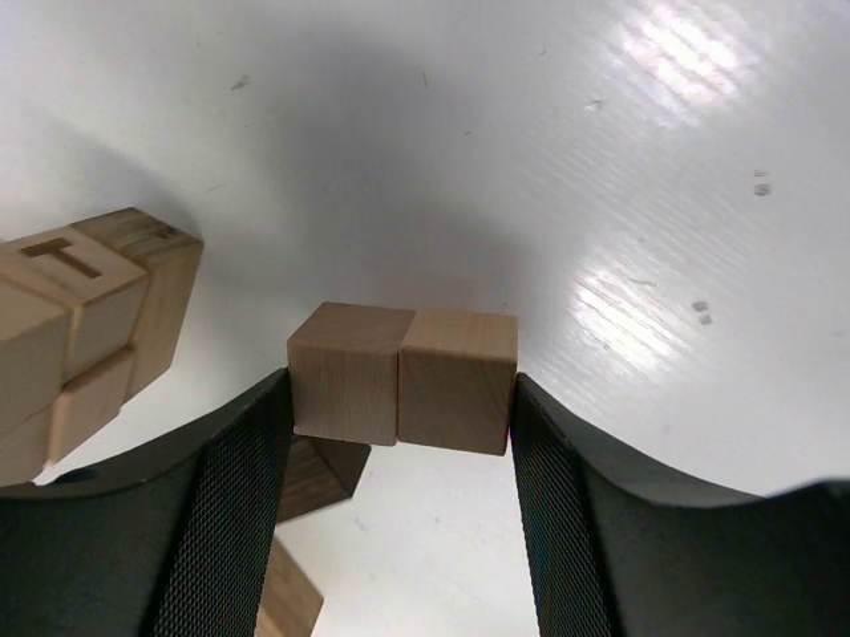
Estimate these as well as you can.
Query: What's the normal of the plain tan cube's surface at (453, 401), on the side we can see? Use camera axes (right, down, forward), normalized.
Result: [-0.14, 0.36, -0.92]
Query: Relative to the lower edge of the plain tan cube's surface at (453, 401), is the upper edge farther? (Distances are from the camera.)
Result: no
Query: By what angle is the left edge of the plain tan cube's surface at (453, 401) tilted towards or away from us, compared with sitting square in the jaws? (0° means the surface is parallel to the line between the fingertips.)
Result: away by 8 deg
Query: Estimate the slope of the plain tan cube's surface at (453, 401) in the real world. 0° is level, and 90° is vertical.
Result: 2 deg
